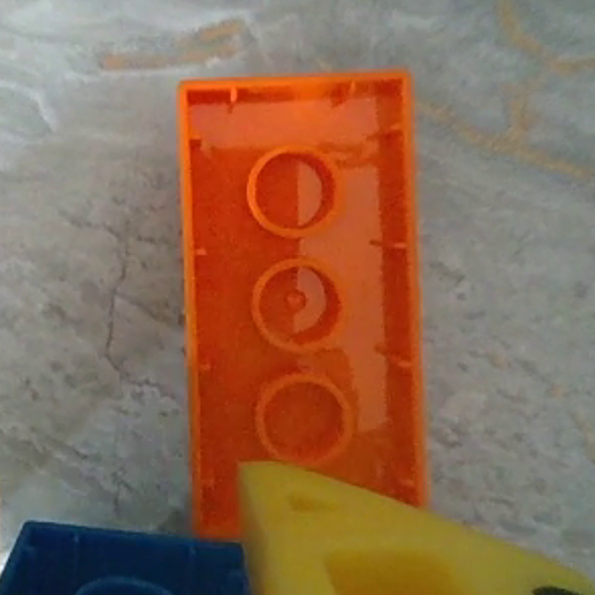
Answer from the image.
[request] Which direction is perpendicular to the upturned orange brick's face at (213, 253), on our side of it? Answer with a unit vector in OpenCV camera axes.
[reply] x=0.15, y=0.03, z=-0.99
